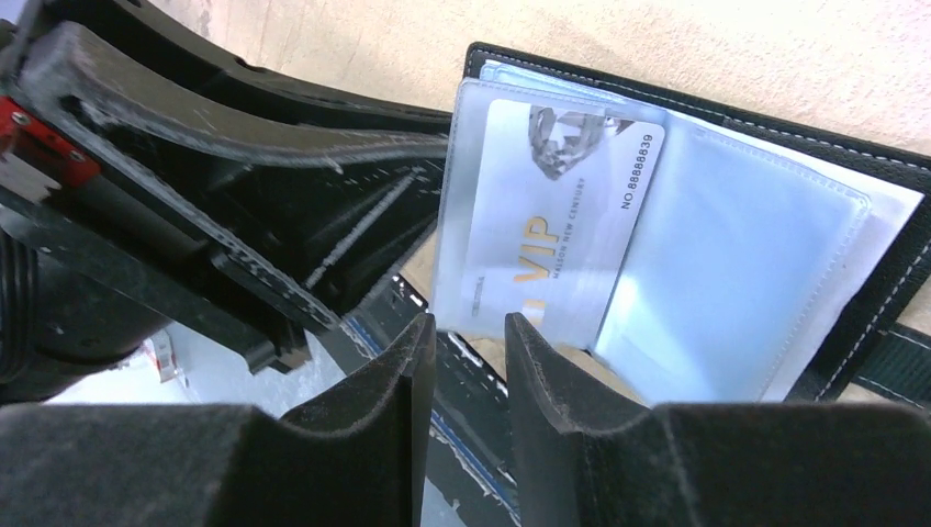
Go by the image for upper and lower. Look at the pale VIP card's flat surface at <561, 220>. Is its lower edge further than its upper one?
Yep.
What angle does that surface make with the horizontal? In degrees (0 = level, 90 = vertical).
46 degrees.
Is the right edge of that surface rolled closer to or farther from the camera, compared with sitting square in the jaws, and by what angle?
3 degrees farther from the camera.
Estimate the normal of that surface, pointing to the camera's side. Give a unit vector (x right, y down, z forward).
[0.03, 0.49, -0.87]
